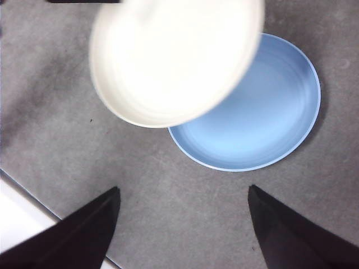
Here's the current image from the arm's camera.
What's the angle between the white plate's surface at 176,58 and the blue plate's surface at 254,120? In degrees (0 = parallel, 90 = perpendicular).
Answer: 20°.
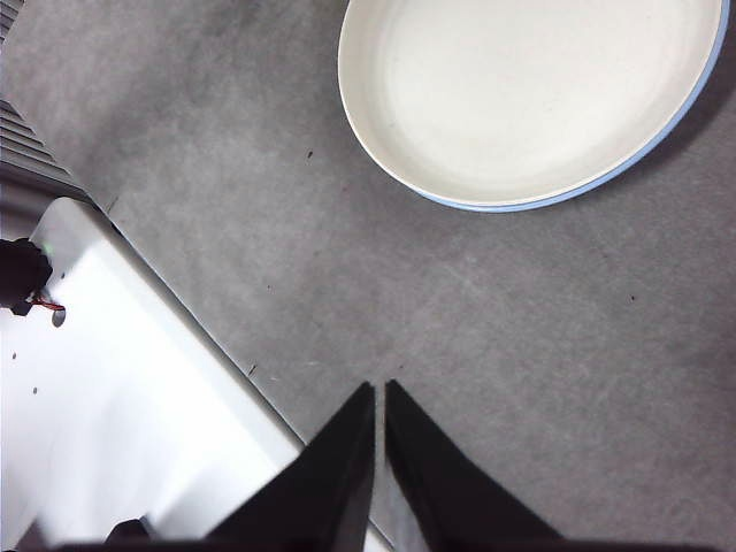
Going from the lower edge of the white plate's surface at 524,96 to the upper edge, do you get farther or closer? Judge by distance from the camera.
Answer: Farther.
